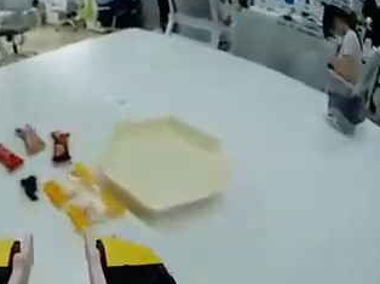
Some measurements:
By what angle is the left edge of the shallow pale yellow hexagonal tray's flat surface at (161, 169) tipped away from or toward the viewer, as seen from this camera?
10° toward.
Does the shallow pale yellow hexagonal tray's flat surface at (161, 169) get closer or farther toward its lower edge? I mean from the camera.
Closer.
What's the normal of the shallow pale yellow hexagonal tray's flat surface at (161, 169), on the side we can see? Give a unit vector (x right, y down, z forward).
x=0.16, y=-0.78, z=-0.60
